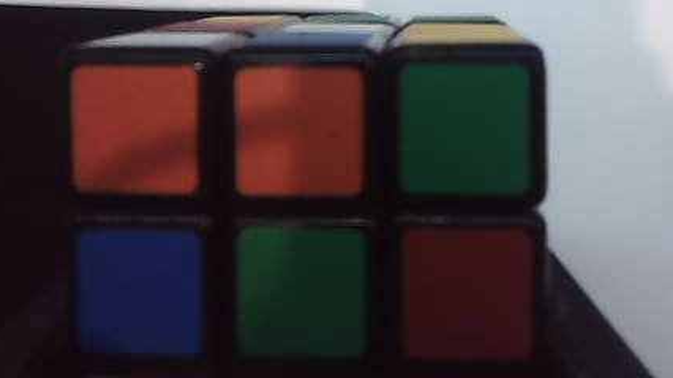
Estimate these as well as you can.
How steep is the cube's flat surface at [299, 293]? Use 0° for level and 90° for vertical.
8 degrees
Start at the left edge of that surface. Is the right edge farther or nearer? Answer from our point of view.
nearer
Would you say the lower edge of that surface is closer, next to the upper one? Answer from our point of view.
no
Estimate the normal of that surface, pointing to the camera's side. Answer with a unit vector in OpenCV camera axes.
[-0.13, 0.23, -0.97]
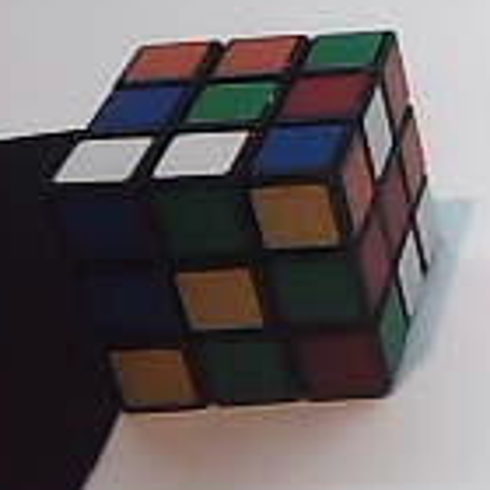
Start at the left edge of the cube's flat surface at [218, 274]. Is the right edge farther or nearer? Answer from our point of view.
nearer
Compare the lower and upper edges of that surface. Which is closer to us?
the upper edge
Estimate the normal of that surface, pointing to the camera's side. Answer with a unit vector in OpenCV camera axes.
[-0.25, 0.60, -0.76]
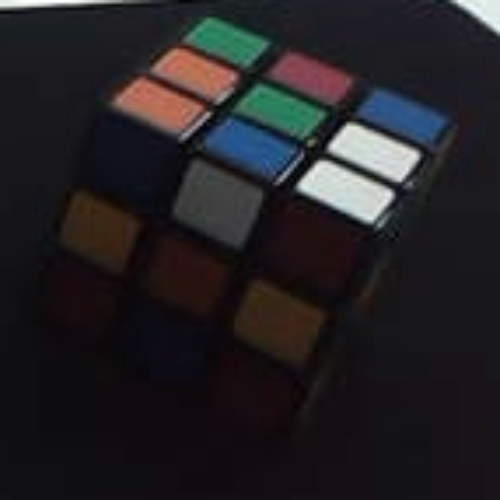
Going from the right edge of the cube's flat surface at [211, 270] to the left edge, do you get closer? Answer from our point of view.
no
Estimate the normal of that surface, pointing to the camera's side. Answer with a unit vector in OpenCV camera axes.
[-0.34, 0.44, -0.83]
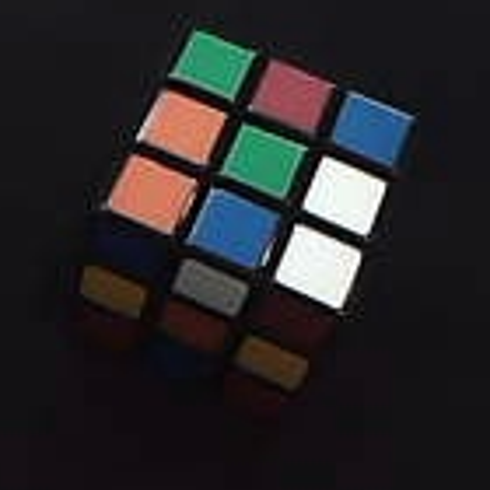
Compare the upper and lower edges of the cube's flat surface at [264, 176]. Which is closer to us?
the lower edge
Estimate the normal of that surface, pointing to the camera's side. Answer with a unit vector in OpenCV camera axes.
[0.21, -0.48, -0.85]
